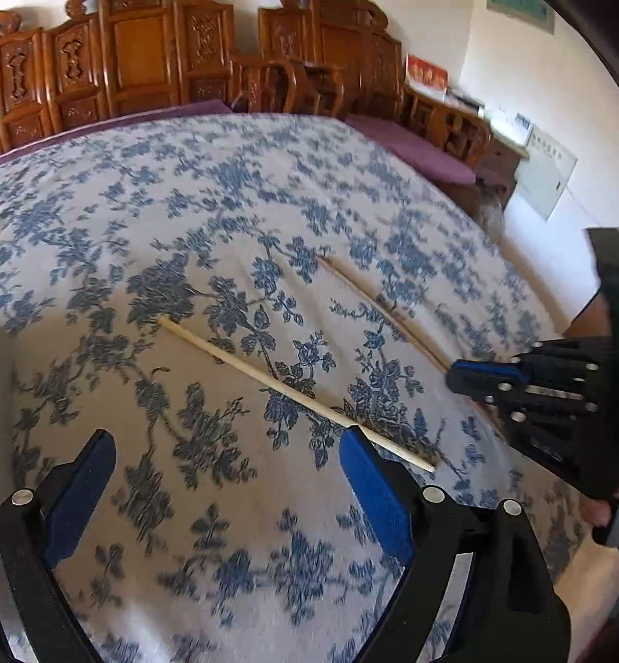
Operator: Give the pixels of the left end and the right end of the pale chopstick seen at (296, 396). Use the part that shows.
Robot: (157, 320) and (435, 469)
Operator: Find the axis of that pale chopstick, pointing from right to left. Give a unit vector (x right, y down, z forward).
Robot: x=-0.89, y=-0.44, z=0.07
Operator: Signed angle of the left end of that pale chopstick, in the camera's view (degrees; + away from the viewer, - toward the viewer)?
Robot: 1
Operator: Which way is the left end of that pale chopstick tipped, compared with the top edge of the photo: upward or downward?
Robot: upward
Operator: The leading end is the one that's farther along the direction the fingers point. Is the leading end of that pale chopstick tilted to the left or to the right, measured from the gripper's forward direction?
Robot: to the left
